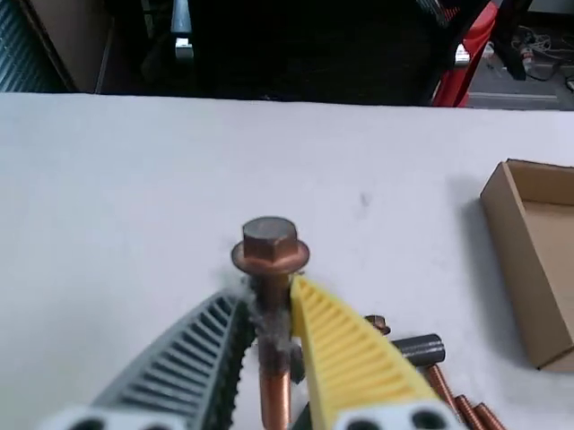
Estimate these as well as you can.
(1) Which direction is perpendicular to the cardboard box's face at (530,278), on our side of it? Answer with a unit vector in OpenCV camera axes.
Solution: (-1.00, -0.10, 0.00)
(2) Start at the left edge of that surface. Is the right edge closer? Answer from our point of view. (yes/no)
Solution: yes
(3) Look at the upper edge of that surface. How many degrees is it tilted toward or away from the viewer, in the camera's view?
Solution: away by 7°
